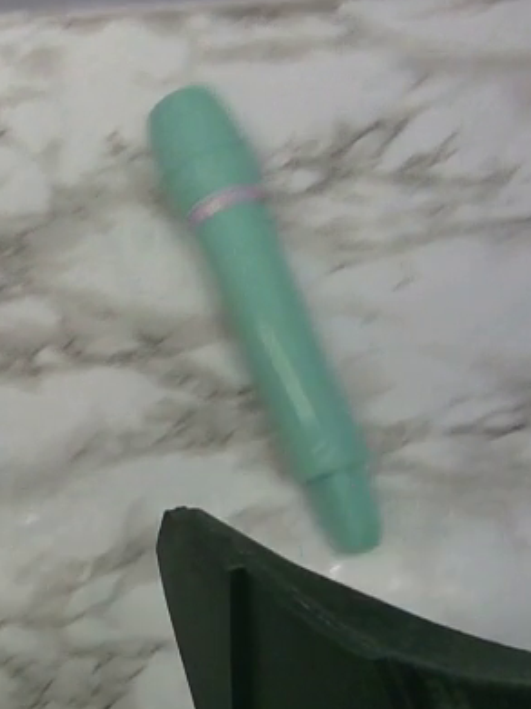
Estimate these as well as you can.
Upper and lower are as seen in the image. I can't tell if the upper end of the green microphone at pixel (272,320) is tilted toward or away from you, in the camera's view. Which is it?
away from me
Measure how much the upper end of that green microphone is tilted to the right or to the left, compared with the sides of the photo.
to the left by 21 degrees
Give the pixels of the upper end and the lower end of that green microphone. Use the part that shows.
(180,89) and (361,551)
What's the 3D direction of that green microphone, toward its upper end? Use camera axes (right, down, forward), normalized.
(-0.34, -0.92, 0.20)
